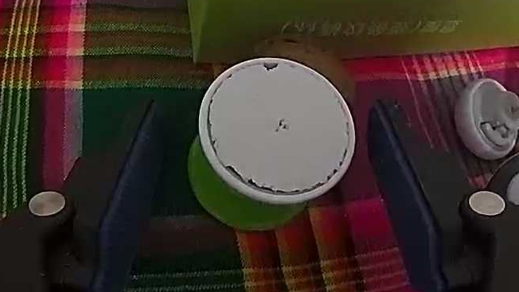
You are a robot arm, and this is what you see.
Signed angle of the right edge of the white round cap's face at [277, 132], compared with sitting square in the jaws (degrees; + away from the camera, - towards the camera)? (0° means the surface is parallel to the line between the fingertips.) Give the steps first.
Normal (right, down, forward): (0.19, -0.35, -0.92)
Line between the fingertips: (1.00, 0.00, 0.00)
Result: 11
